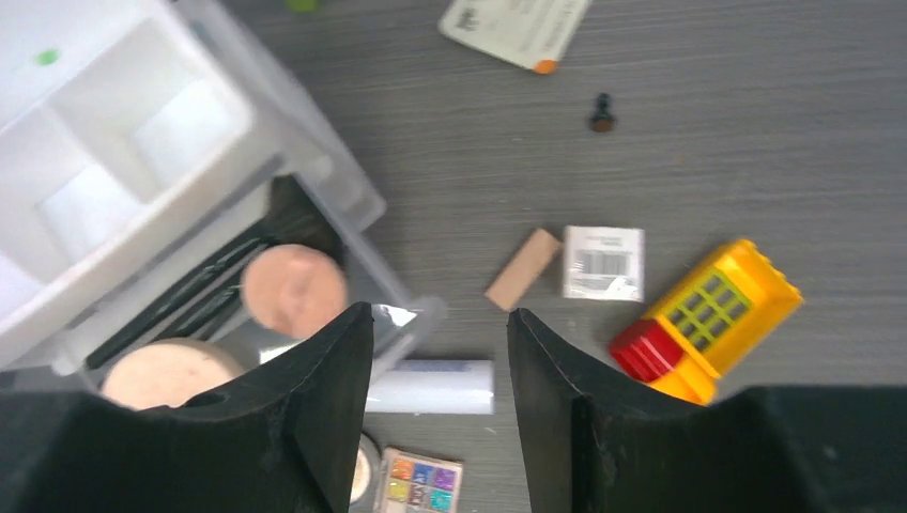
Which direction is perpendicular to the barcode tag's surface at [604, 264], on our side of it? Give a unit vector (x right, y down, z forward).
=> x=-0.11, y=-0.09, z=-0.99
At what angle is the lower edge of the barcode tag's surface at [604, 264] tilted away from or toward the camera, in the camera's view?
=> 4° toward
